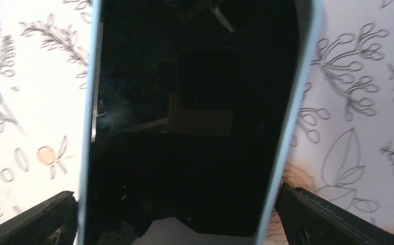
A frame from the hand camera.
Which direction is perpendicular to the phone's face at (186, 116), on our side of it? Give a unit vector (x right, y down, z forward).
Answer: (0.02, 0.16, -0.99)
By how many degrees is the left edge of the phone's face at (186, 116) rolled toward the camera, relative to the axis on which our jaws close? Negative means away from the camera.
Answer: -2
